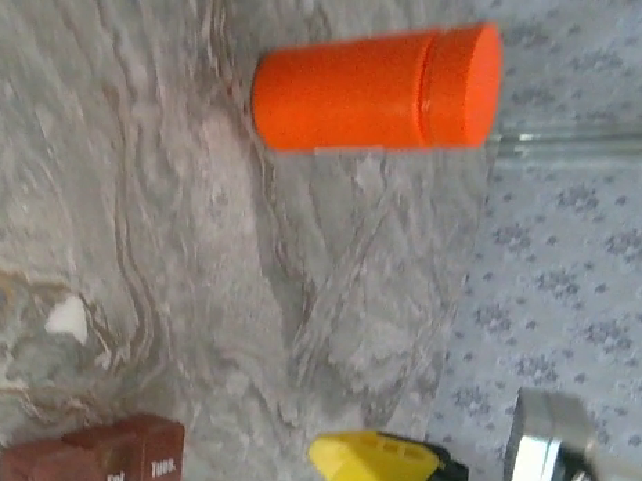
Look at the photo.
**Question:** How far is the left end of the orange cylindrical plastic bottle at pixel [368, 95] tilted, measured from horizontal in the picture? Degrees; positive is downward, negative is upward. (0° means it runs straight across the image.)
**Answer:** 6

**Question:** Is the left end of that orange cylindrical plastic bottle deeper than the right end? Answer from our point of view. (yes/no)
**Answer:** Yes

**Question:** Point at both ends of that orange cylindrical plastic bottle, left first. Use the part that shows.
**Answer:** [252, 107] and [499, 81]

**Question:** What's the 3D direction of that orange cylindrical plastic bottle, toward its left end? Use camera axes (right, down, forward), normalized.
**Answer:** [-0.87, -0.08, 0.49]

